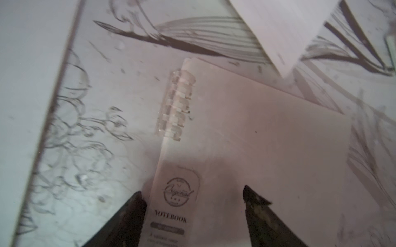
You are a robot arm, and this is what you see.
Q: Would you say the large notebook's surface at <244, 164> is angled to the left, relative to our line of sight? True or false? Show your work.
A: Normal (right, down, forward): (0.19, -0.04, -0.98)
Result: false
